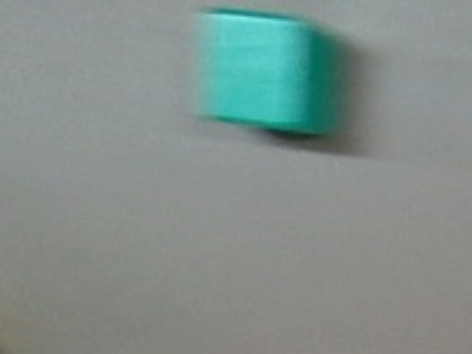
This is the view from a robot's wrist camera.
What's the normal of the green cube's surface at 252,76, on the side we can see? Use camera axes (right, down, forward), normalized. [-0.45, 0.00, -0.89]
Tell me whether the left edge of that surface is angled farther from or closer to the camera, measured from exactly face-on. farther from the camera
